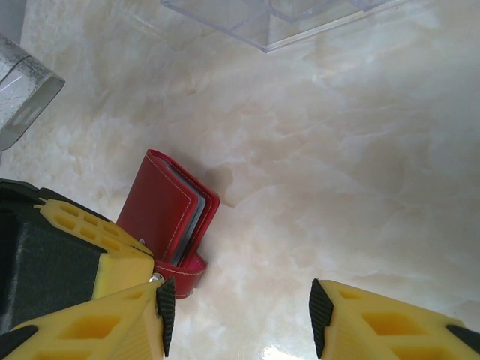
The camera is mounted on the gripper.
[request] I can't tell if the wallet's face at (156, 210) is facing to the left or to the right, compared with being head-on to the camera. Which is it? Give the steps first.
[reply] Normal (right, down, forward): [-0.65, -0.20, -0.73]
Result: left
